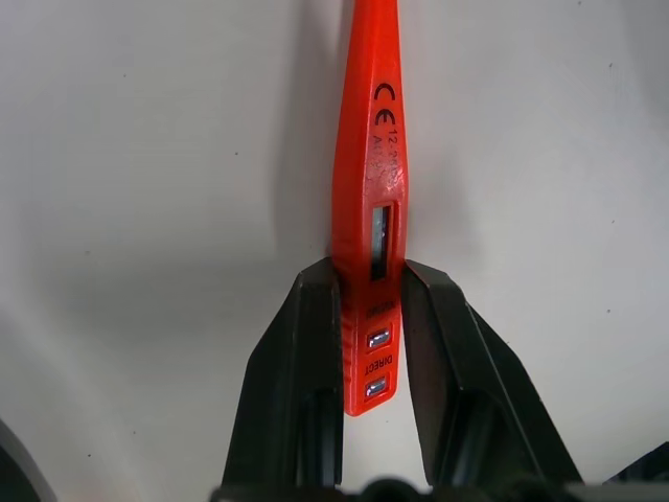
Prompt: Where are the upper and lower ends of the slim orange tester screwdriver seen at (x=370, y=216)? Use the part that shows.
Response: (x=374, y=0) and (x=364, y=416)

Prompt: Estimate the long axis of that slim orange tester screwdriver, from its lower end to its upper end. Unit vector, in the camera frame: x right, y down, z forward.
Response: (-0.01, -0.94, -0.35)

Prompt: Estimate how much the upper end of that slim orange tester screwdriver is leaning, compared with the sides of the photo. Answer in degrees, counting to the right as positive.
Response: 1

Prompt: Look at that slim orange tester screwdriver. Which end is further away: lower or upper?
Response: Lower.

